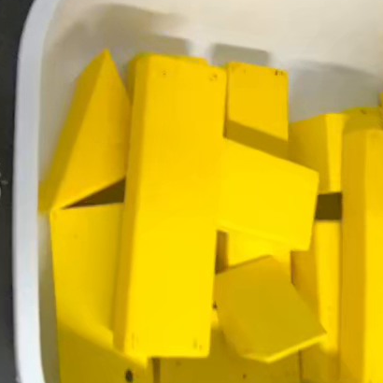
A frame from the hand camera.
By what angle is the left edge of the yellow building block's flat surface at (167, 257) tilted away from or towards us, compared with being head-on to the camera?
25 deg towards
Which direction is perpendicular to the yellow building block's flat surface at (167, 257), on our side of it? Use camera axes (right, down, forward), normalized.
[0.46, -0.06, -0.89]
